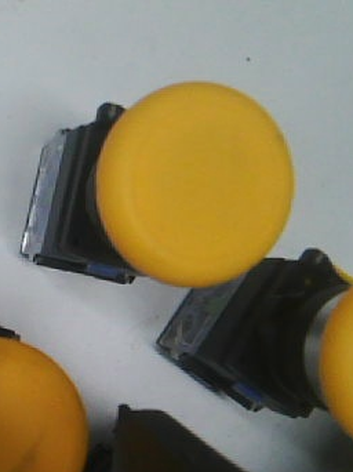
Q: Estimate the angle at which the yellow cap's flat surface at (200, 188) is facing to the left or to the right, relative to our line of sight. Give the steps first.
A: Normal (right, down, forward): x=0.42, y=-0.04, z=-0.91
Result: 26° right.
